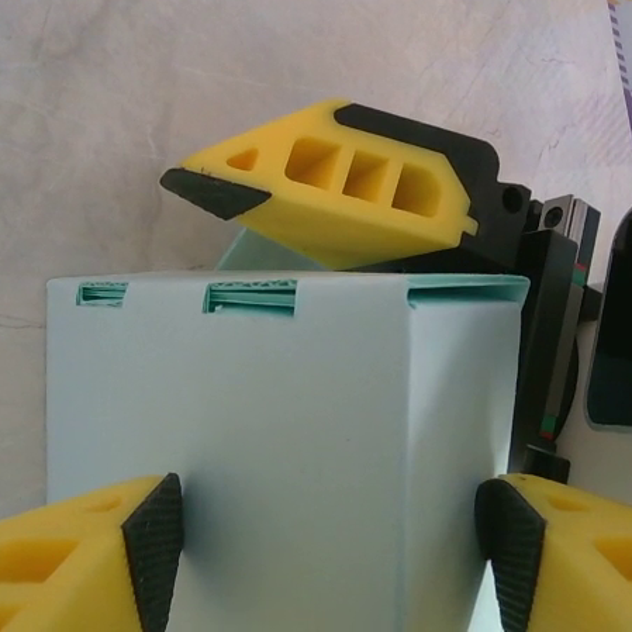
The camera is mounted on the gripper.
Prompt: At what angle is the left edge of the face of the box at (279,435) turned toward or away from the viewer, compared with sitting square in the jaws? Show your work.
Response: Normal (right, down, forward): (-0.64, -0.01, -0.77)
Line between the fingertips: (1.00, -0.01, -0.02)
Result: 39 degrees away from the viewer.

